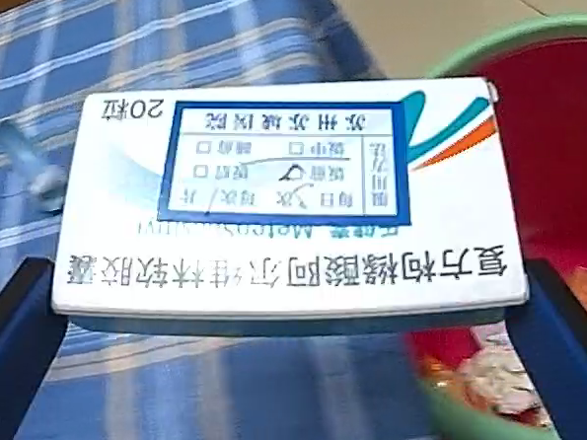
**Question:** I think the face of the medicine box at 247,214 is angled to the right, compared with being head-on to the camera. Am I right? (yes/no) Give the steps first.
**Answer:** Normal (right, down, forward): [-0.07, -0.41, -0.91]
Result: No

